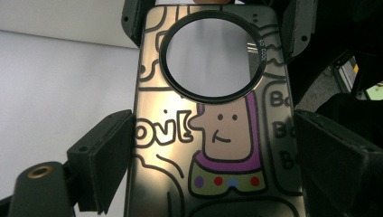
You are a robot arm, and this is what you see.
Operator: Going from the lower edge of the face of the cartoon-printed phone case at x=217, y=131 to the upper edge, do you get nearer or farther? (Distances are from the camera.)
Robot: Farther
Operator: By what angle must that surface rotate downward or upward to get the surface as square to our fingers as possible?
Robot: Turn it 38° downward
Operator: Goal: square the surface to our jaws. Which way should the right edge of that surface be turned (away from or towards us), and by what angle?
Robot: Turn it 2° away from us
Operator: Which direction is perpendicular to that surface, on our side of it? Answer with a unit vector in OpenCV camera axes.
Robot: [-0.03, -0.36, -0.93]
